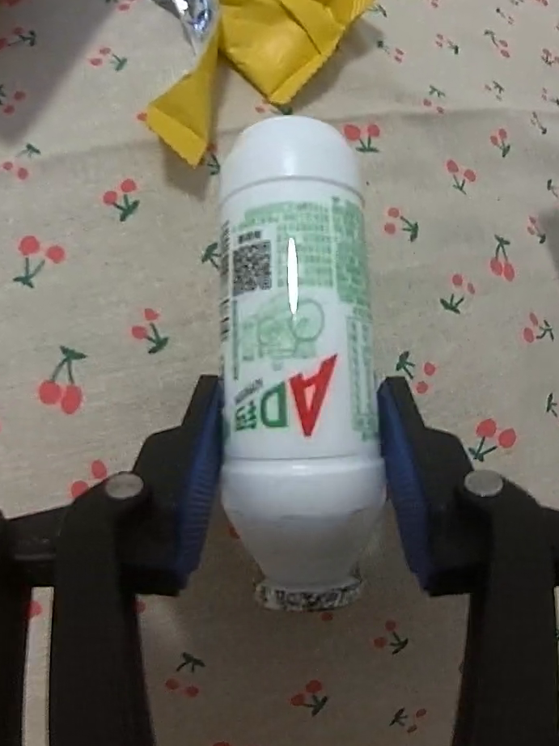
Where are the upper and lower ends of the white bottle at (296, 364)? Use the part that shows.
(289, 116) and (305, 609)
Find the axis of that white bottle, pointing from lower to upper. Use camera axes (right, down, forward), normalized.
(-0.02, -0.99, 0.10)
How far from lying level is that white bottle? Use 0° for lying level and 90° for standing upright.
2°
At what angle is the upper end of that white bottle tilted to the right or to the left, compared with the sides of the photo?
2° left
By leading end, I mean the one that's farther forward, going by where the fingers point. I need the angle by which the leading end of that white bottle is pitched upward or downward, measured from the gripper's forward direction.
57° up
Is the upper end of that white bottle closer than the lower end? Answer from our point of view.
No
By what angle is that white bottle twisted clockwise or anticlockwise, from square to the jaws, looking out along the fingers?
2° anticlockwise
